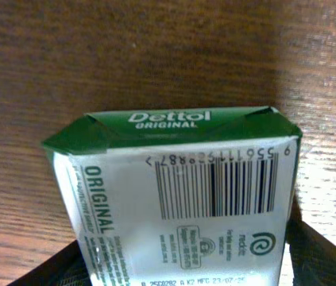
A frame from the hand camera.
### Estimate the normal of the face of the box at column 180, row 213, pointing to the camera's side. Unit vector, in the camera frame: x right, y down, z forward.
[-0.05, 0.40, -0.92]

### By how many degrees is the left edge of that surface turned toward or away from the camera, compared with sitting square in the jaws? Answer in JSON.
{"direction": "toward", "degrees": 3}

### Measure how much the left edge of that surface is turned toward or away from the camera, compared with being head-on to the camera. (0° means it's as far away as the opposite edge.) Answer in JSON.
{"direction": "none", "degrees": 0}

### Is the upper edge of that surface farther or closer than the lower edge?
Closer

